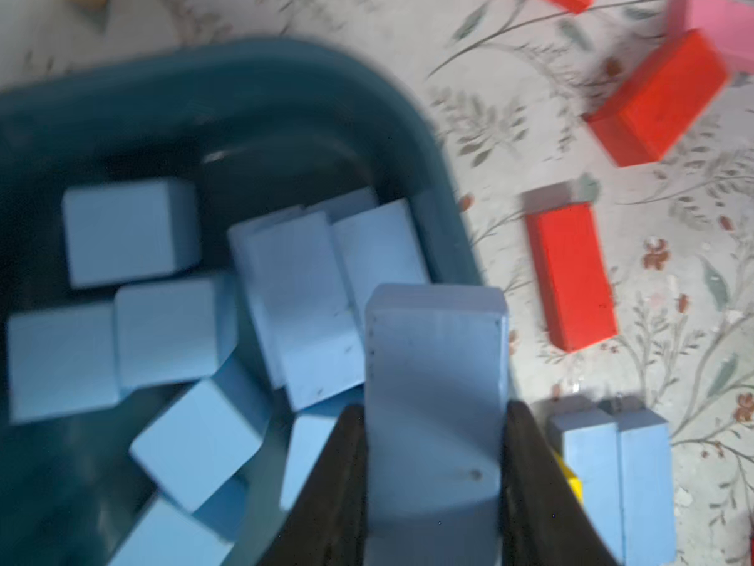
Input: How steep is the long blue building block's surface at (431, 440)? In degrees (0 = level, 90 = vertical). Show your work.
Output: Normal (right, down, forward): (-0.18, 0.26, -0.95)
Up: (0.07, 0.17, -0.98)
Result: 16 degrees.
